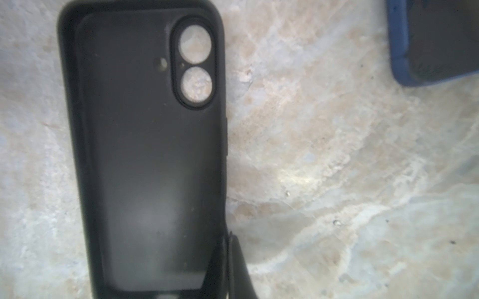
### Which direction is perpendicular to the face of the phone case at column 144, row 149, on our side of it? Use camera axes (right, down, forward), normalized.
[0.05, 0.17, -0.98]

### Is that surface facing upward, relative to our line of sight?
No.

